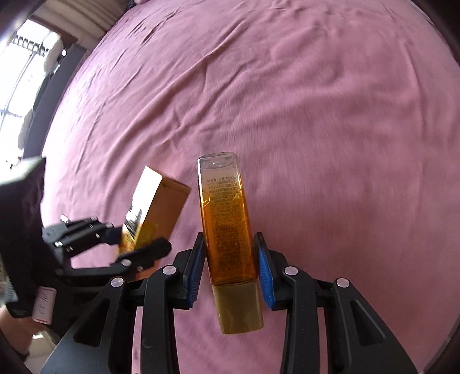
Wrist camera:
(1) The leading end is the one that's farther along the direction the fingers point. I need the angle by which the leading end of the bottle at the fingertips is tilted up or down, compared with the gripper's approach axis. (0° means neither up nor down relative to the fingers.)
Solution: up by 57°
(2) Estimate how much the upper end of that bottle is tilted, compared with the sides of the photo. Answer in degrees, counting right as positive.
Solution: -9
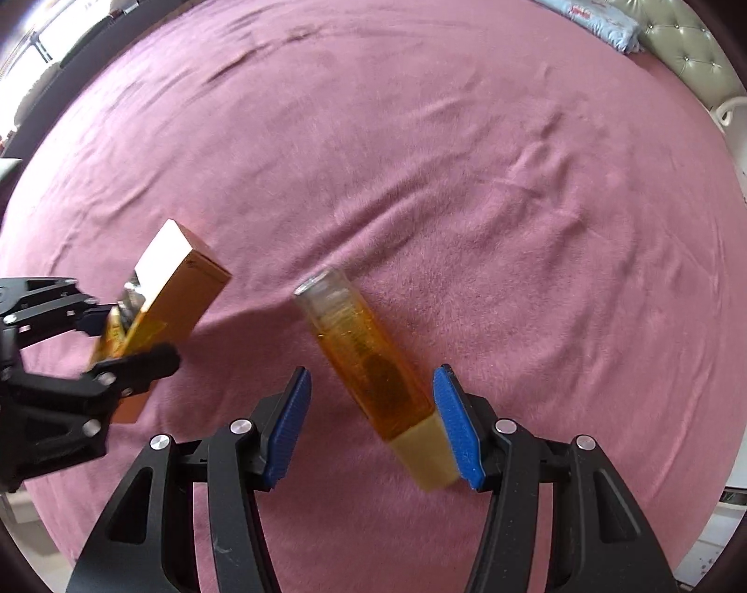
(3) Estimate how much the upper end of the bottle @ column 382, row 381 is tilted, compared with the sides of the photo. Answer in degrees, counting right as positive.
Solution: -33
